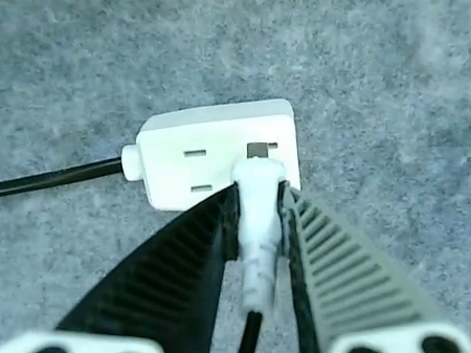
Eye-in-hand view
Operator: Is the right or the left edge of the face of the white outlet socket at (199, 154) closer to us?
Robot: the right edge
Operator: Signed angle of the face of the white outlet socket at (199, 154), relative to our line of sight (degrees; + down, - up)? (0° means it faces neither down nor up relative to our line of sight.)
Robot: 23
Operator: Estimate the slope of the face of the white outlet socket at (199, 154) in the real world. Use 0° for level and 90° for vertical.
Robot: 4°
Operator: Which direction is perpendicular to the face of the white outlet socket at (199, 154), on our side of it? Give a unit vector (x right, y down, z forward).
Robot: (-0.17, 0.43, -0.89)
